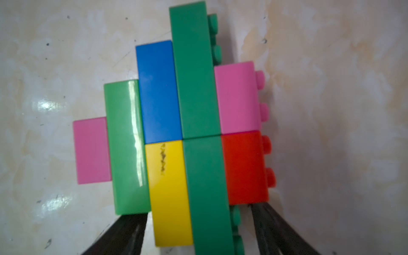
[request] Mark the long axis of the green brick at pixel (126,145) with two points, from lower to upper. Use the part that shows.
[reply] (131,217) and (121,79)
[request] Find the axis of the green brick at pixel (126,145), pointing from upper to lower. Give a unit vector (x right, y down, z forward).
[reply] x=0.09, y=1.00, z=-0.01
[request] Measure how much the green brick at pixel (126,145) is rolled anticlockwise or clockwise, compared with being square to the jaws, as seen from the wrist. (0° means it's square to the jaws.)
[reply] 7° anticlockwise
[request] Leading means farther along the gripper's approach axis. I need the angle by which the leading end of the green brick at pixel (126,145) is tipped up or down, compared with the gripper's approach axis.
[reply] 62° up
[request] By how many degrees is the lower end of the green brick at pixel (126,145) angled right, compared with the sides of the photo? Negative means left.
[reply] 4
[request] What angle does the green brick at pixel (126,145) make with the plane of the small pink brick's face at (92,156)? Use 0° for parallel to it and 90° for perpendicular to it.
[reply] 1°
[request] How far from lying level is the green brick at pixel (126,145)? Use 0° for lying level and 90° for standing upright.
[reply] 0°
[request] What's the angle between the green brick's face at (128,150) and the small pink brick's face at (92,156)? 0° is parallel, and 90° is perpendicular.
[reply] 1°
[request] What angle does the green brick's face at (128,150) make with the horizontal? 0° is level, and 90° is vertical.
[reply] 0°
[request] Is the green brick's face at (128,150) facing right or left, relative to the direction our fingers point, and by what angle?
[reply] 4° left
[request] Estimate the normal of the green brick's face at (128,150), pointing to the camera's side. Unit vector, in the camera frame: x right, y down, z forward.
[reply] x=-0.03, y=0.00, z=-1.00
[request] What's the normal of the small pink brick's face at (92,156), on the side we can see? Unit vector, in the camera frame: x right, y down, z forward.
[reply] x=-0.05, y=0.01, z=-1.00
